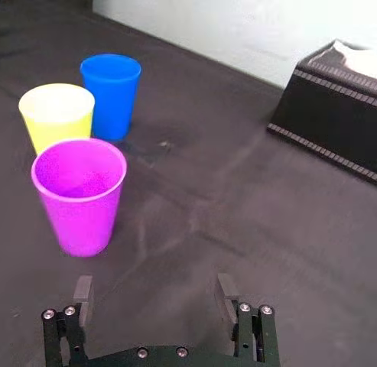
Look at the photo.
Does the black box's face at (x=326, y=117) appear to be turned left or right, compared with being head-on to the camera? left
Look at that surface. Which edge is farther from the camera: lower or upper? the lower edge
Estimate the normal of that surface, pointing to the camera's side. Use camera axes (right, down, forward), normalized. x=-0.59, y=0.47, z=-0.66
